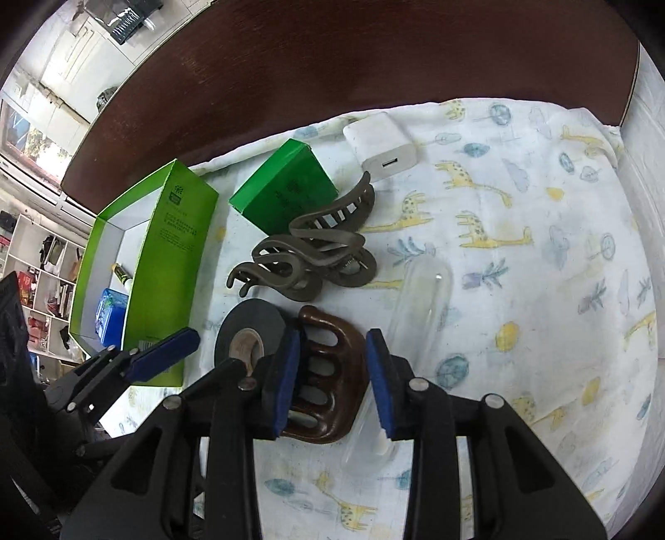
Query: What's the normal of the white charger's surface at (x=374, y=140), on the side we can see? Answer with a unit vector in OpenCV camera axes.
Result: x=-0.33, y=-0.28, z=-0.90
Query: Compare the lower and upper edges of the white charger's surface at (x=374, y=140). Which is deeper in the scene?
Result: Upper.
